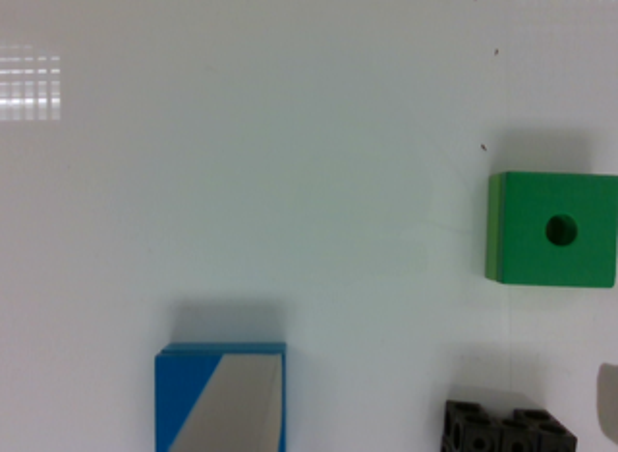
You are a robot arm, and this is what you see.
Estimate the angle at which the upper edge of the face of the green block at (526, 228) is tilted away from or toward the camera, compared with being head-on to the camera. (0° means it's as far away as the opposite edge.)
1° toward the camera
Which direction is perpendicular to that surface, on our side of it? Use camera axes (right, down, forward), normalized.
x=-0.01, y=0.01, z=-1.00
